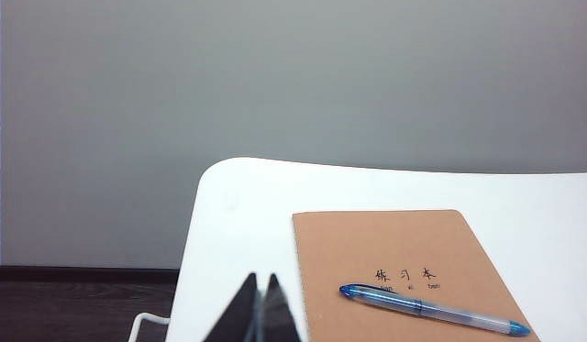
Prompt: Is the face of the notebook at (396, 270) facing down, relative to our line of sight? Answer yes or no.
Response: No

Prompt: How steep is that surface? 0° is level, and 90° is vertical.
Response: 0°

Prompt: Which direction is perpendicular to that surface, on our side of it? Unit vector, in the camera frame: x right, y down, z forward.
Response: (0.06, -0.79, -0.60)

